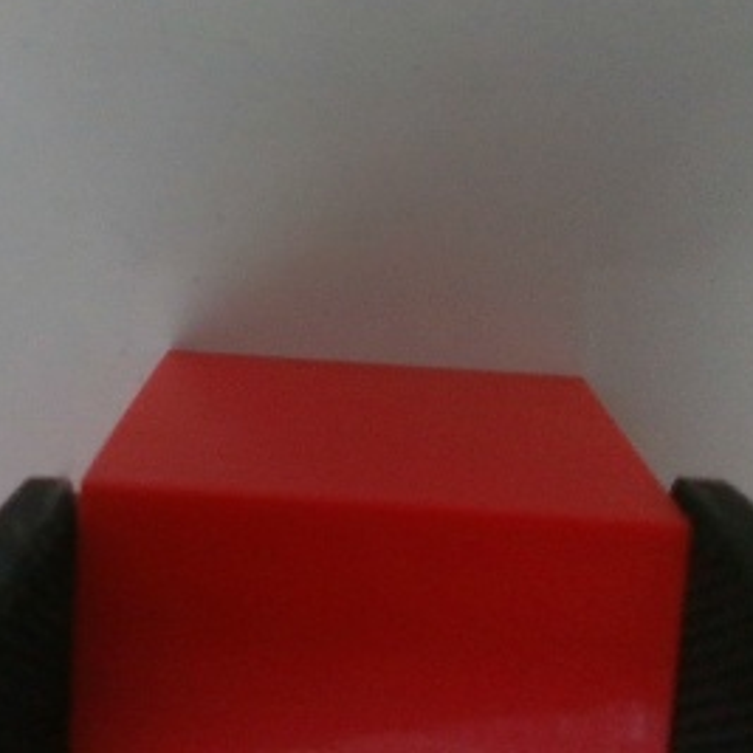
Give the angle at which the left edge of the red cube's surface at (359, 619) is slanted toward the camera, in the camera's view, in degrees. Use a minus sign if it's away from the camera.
2
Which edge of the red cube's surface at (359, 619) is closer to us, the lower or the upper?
The upper edge
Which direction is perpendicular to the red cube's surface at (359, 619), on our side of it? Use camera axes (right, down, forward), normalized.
[0.05, 0.20, -0.98]
